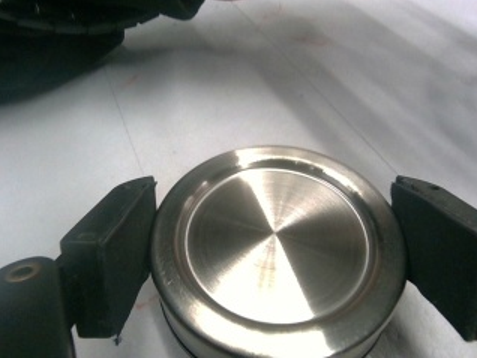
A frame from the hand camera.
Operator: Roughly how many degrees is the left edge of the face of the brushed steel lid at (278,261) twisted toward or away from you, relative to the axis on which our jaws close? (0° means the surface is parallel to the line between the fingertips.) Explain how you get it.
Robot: Normal (right, down, forward): [-0.03, -0.62, -0.78]
Line between the fingertips: [1.00, 0.01, -0.01]
Result: away from me by 1 degree
